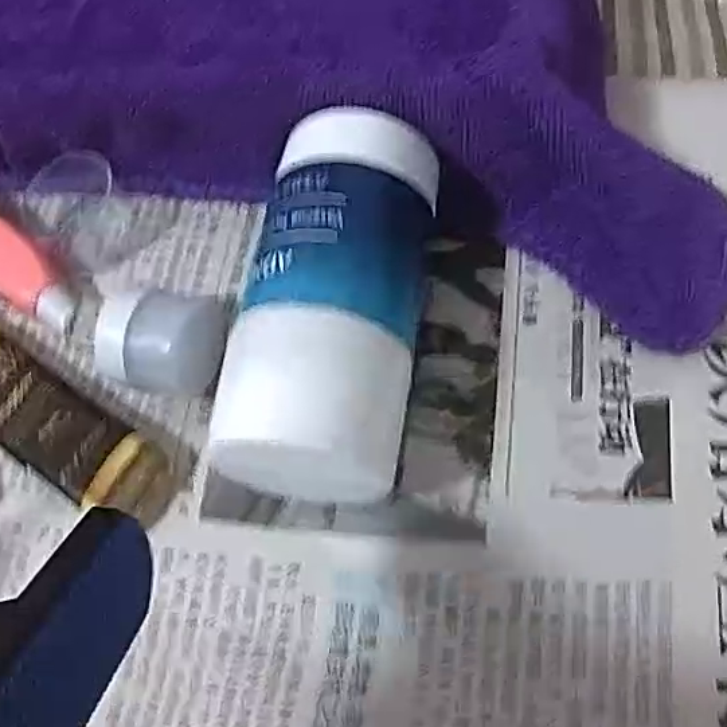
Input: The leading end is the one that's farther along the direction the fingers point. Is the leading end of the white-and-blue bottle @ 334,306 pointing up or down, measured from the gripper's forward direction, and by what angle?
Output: up by 46°
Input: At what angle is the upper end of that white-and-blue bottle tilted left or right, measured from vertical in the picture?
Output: right by 10°
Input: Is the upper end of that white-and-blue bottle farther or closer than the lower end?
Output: farther
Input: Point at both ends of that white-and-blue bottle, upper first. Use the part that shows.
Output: 371,109 and 303,503
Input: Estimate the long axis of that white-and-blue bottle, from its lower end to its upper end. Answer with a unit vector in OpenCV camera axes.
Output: (0.13, -0.91, 0.39)
